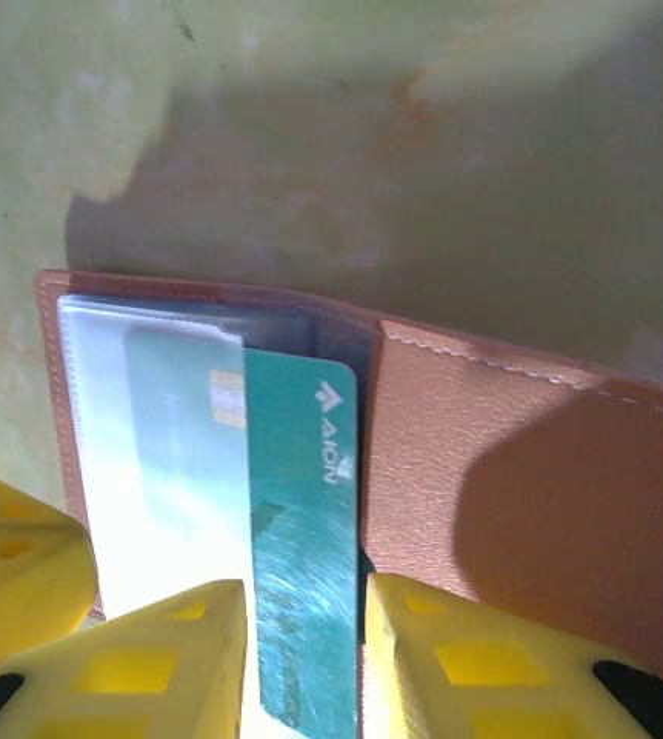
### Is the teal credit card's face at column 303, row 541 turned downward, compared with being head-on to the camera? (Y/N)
Y

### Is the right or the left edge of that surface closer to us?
Right.

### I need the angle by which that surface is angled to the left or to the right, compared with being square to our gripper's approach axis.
33° left.

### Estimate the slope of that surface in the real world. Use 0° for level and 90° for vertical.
1°.

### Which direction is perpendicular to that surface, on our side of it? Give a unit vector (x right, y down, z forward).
(-0.50, 0.29, -0.82)

